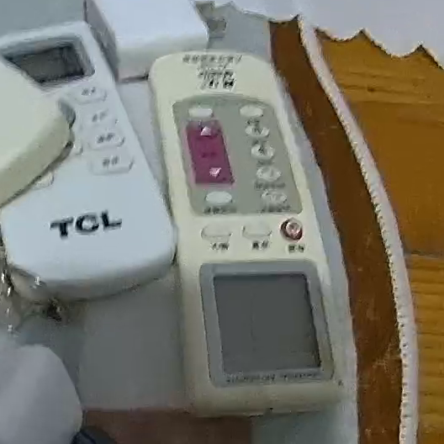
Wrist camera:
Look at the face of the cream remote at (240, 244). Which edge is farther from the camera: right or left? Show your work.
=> Normal (right, down, forward): x=0.18, y=-0.48, z=-0.86
Result: Right.
